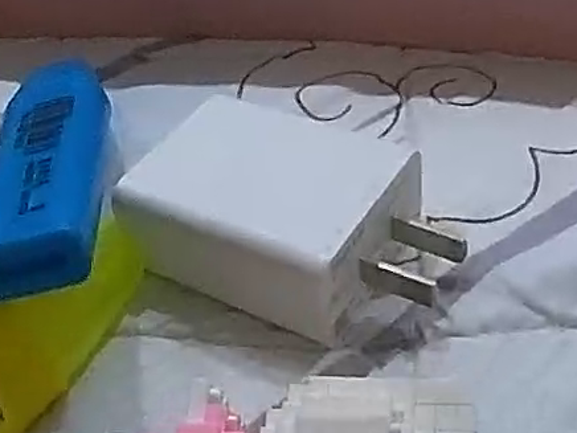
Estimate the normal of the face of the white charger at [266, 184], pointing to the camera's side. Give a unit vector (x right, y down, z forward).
(-0.10, -0.72, -0.69)

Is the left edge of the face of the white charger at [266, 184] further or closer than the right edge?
Further

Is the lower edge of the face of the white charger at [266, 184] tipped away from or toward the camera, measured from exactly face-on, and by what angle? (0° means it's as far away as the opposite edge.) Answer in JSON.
{"direction": "toward", "degrees": 49}

